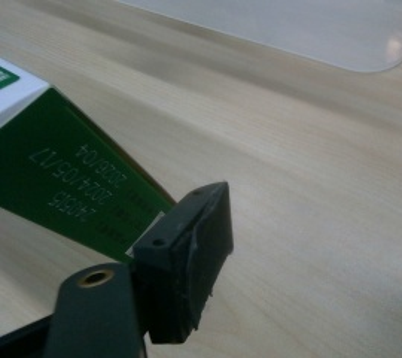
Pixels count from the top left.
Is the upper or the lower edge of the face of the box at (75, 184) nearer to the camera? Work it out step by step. Normal (right, down, forward): x=0.69, y=0.40, z=-0.60
Result: The upper edge.
